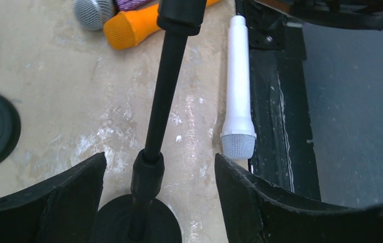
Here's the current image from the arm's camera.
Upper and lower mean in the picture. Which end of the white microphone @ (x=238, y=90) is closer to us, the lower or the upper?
Lower
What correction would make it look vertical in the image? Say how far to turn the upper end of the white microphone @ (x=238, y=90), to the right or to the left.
Turn it right by 1°
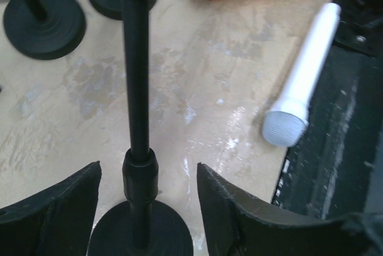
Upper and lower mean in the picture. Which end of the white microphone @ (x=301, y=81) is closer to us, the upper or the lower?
Lower
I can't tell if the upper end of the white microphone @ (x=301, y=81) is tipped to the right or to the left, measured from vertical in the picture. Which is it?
Right
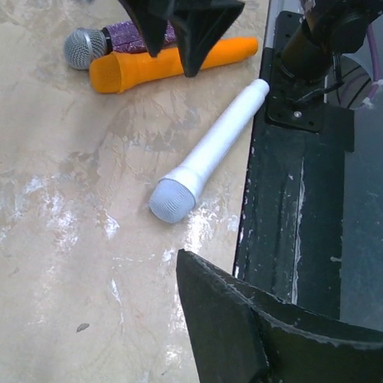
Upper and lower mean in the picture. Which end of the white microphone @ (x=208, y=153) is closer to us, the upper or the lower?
Lower
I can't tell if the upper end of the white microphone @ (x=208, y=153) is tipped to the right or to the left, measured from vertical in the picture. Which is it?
Right
